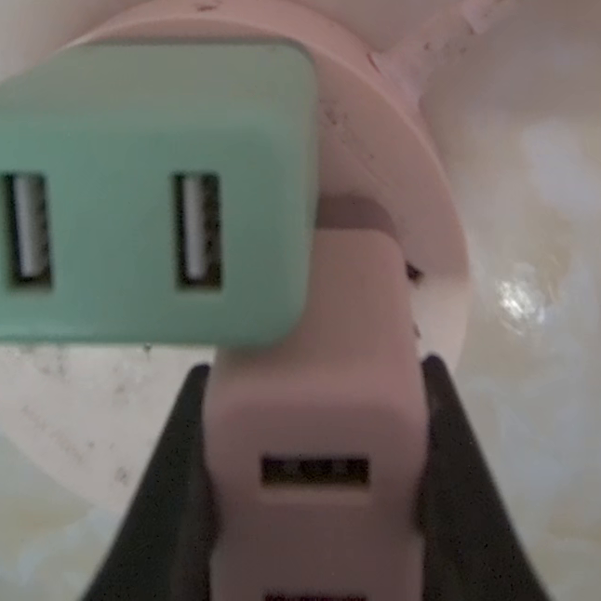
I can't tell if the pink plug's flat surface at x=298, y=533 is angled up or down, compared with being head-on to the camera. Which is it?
Down.
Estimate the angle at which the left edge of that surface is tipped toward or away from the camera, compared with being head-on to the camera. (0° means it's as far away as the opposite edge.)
Away by 2 deg.
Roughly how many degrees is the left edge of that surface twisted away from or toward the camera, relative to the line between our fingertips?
Away by 1 deg.
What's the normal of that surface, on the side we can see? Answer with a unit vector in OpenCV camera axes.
x=-0.02, y=0.52, z=-0.86
